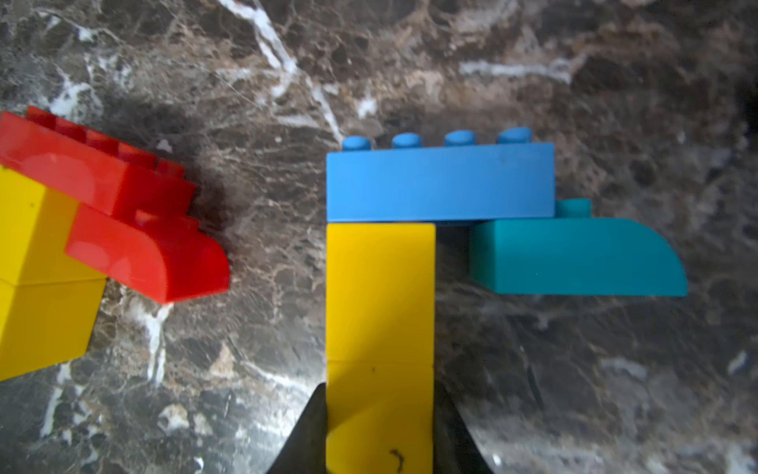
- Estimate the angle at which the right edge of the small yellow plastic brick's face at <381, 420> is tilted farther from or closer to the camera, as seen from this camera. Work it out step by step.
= Normal (right, down, forward): (-0.07, 0.00, -1.00)
Result: Closer by 4 degrees
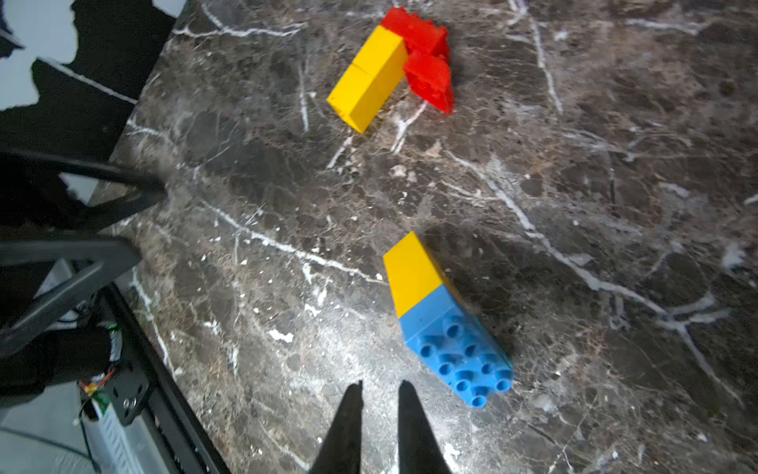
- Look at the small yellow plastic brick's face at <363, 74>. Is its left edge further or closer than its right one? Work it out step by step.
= Normal (right, down, forward): (-0.35, -0.17, -0.92)
Result: Further
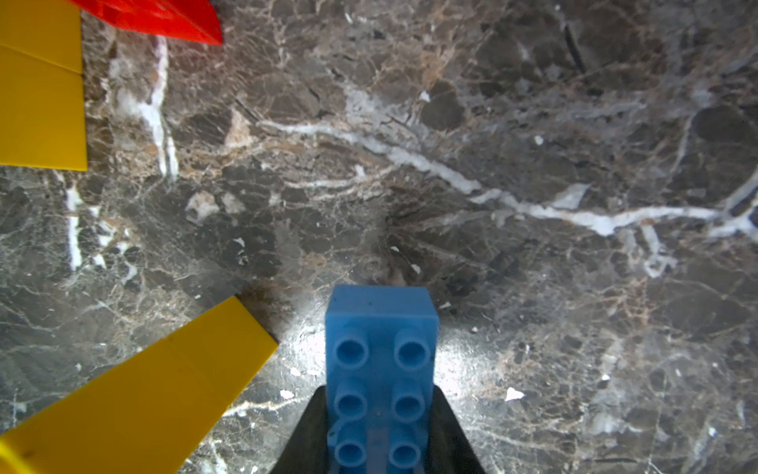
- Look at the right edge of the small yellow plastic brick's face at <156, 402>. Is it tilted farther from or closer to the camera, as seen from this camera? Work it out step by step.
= Normal (right, down, forward): (0.74, -0.65, -0.16)
Result: Farther
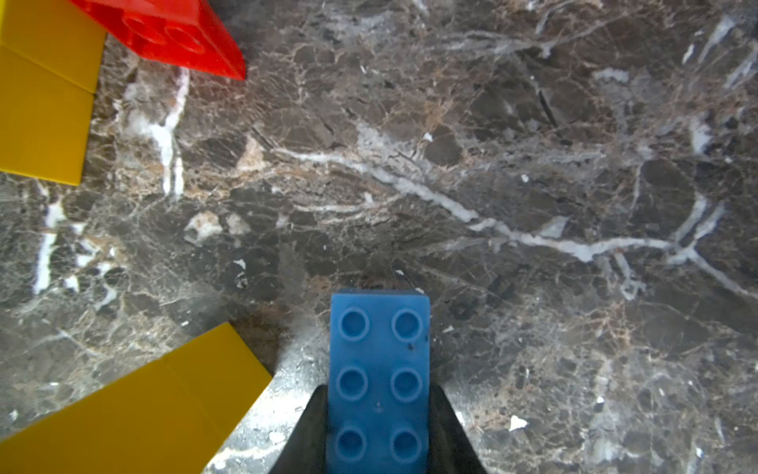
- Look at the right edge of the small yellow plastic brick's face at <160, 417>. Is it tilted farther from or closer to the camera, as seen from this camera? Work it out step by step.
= Normal (right, down, forward): (0.76, -0.64, 0.03)
Result: Farther
